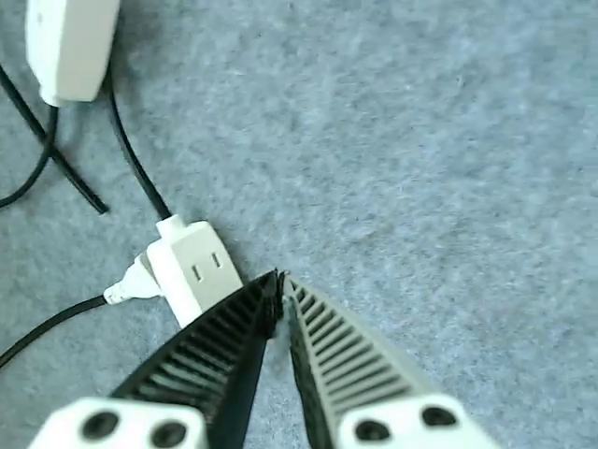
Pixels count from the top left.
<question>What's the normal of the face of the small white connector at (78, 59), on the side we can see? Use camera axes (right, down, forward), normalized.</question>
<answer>[0.15, 0.75, -0.64]</answer>
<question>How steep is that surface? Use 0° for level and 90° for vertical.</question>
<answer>33°.</answer>
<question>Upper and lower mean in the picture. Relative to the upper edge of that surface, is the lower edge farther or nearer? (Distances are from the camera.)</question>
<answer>Farther.</answer>
